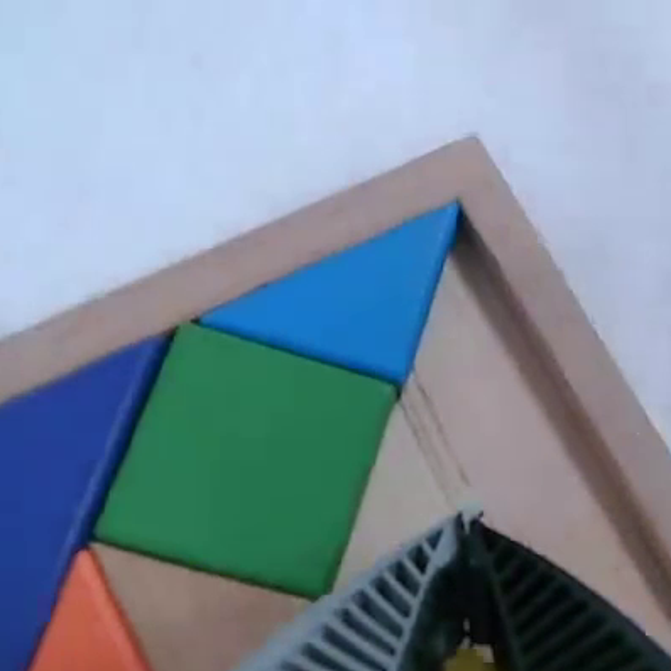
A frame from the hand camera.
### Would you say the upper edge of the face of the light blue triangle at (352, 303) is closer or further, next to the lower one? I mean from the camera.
Further

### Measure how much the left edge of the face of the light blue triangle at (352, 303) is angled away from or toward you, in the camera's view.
5° away from me

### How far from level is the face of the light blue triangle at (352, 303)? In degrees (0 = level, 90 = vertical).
1°

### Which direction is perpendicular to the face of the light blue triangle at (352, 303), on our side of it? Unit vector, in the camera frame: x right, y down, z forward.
x=-0.11, y=-0.35, z=-0.93

